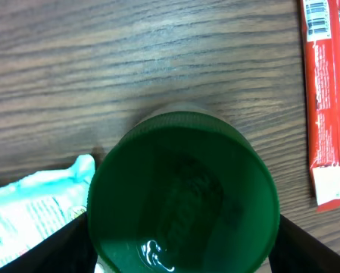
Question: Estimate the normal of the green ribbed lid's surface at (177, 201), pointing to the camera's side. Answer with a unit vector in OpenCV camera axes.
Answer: (-0.04, 0.11, -0.99)

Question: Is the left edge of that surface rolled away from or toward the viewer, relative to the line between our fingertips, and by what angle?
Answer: 1 degree toward the viewer

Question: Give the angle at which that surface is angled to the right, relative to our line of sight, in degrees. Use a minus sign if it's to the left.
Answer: -1

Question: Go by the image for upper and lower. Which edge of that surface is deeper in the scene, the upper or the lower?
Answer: the lower edge

